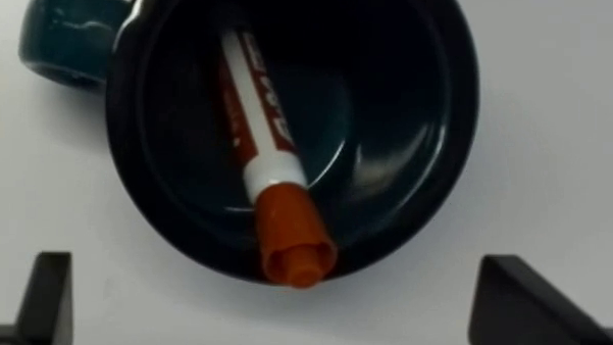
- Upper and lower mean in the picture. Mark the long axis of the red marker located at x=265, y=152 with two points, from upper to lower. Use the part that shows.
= x=223, y=16 and x=307, y=287
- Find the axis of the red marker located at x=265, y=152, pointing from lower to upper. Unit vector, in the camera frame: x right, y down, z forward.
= [-0.24, -0.70, 0.67]
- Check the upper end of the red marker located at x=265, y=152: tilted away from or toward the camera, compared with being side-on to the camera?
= Away from the camera.
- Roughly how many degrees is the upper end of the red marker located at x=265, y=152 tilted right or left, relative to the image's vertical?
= Left by 17 degrees.
